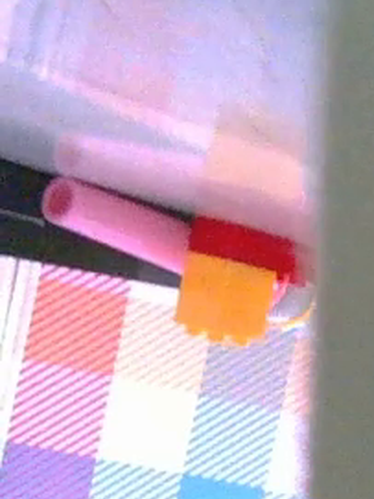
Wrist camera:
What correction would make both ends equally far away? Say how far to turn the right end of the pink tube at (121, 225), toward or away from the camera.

turn it toward the camera by 37°

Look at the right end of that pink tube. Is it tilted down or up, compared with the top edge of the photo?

down

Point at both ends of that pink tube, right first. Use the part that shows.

(190, 253) and (44, 193)

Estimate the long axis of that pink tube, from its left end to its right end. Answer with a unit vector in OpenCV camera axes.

x=0.70, y=0.30, z=0.65

